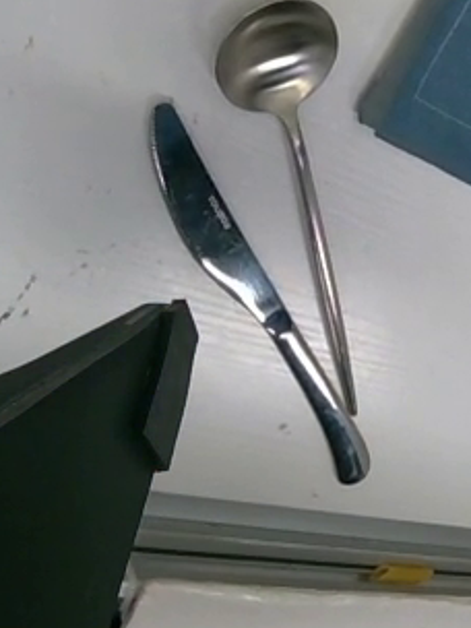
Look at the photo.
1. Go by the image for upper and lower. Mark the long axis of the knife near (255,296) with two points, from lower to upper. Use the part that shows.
(373,472) and (136,116)
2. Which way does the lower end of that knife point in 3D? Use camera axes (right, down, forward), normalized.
[0.47, 0.69, 0.55]
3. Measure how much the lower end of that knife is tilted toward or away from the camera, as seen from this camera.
36 deg away
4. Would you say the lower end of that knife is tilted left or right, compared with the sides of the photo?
right
